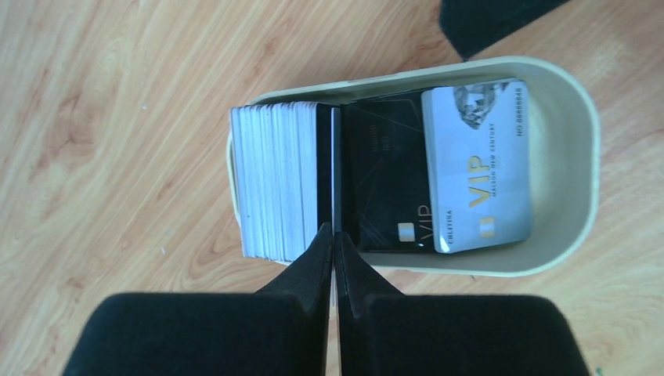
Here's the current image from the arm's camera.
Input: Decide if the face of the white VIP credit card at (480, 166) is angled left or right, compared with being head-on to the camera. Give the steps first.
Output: Normal (right, down, forward): x=0.08, y=0.13, z=-0.99
Result: Right.
